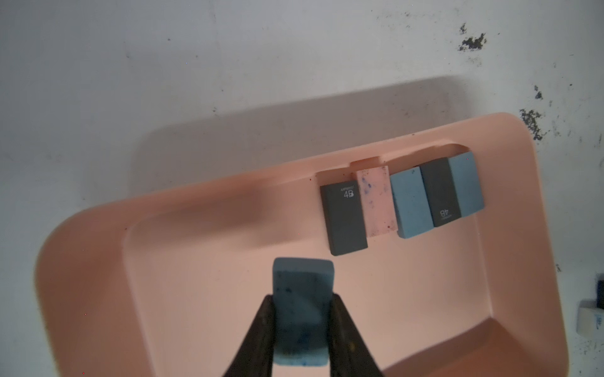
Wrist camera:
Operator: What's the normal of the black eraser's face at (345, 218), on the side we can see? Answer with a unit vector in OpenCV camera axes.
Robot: x=0.22, y=0.00, z=-0.98
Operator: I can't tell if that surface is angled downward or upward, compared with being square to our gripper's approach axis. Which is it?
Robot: Up
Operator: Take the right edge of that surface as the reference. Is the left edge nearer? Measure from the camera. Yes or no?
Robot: Yes
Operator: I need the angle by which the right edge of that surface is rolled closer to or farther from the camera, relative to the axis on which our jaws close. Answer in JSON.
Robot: {"direction": "farther", "degrees": 12}
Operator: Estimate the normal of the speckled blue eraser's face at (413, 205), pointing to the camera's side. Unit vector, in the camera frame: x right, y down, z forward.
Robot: x=0.18, y=0.02, z=-0.98
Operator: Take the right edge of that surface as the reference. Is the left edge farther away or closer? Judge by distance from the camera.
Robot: Closer
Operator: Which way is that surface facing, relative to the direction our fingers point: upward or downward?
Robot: Up
